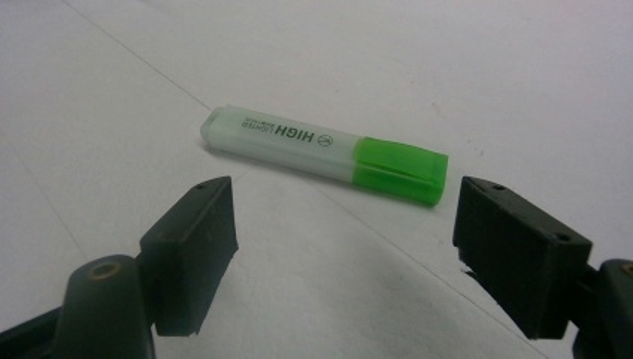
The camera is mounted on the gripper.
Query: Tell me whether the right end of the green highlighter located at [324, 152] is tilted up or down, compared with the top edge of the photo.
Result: Down.
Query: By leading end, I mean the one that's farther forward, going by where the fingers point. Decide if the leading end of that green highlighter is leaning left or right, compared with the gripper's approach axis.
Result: Left.
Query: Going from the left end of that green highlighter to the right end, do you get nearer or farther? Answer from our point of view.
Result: Nearer.
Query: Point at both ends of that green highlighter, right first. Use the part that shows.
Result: [445, 182] and [203, 122]
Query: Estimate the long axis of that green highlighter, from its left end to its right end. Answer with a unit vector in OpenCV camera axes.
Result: [0.94, 0.26, -0.23]
